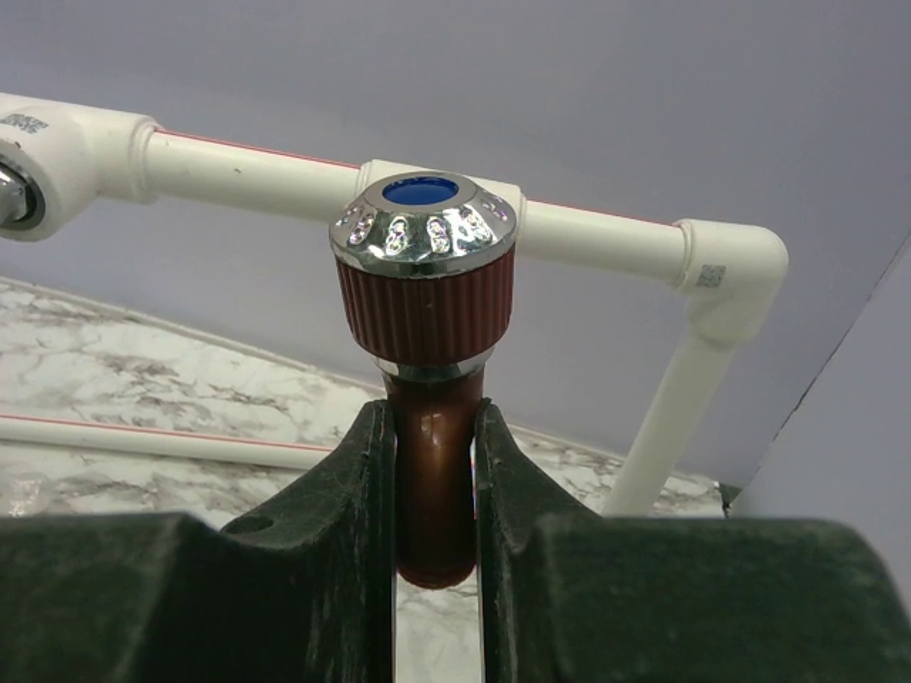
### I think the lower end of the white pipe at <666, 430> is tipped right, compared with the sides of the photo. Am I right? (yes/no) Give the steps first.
Ends: lower <620, 522>; upper <711, 336>
Result: no

